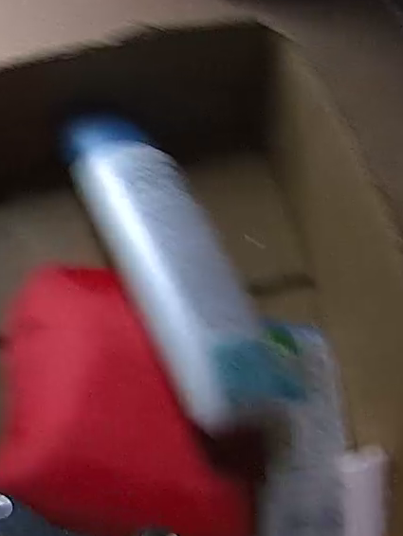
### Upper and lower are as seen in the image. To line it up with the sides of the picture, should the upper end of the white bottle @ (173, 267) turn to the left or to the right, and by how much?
Turn it right by 27 degrees.

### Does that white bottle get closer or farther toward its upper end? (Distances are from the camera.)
Farther.

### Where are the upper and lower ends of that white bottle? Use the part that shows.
(84, 113) and (242, 430)

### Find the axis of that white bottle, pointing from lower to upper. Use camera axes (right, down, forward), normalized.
x=-0.45, y=-0.75, z=0.48

